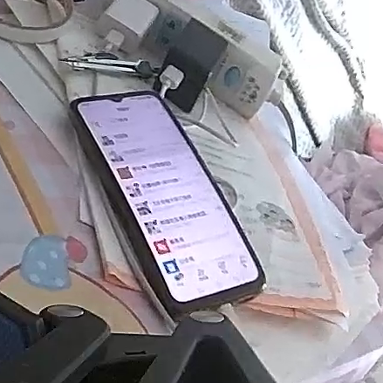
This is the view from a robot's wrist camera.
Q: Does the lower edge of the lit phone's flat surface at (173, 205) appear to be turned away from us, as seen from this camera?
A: nope
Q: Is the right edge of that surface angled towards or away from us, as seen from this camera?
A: away from us
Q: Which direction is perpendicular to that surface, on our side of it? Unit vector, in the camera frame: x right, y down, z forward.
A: [0.40, -0.65, -0.64]
